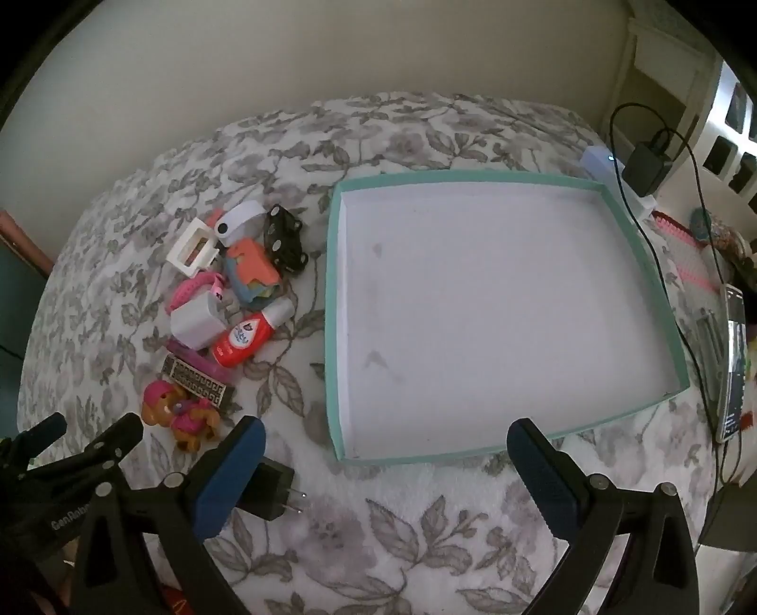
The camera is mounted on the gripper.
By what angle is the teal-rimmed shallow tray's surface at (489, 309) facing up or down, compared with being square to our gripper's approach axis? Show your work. Normal (right, down, forward): x=-0.11, y=-0.44, z=-0.89
Fingers: x=0.02, y=-0.17, z=0.99
Result: 36° up
